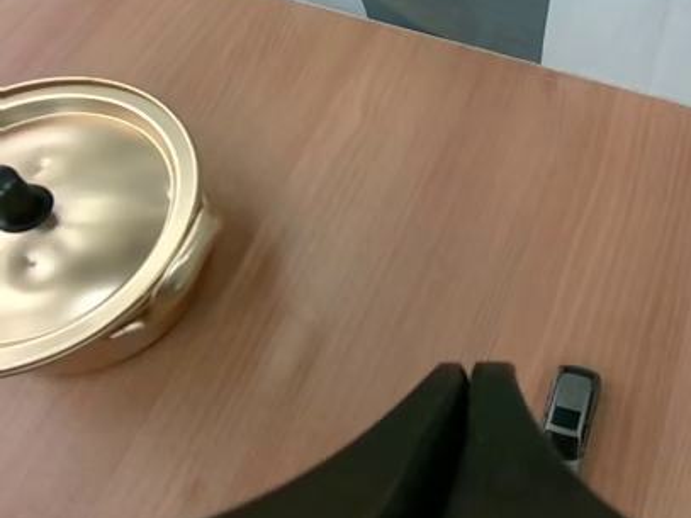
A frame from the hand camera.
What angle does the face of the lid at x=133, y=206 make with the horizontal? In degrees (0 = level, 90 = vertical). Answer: 3°
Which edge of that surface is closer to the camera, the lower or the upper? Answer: Lower
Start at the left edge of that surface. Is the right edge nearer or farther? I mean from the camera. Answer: Nearer
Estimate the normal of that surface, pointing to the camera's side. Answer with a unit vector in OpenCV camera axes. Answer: x=-0.20, y=-0.46, z=-0.86
